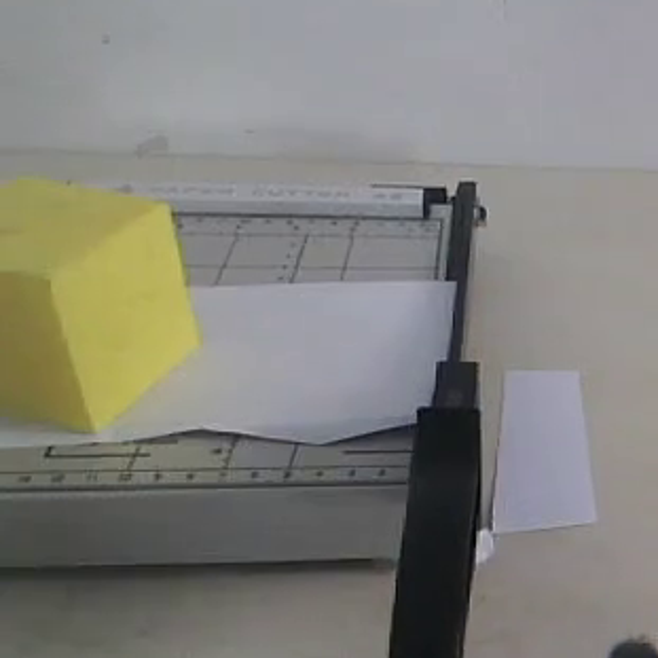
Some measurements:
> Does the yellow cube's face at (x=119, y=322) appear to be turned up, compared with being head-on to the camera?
no
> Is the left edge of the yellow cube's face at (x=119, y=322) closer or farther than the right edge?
closer
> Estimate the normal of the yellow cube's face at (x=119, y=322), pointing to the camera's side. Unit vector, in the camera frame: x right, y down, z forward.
[0.87, 0.15, -0.46]
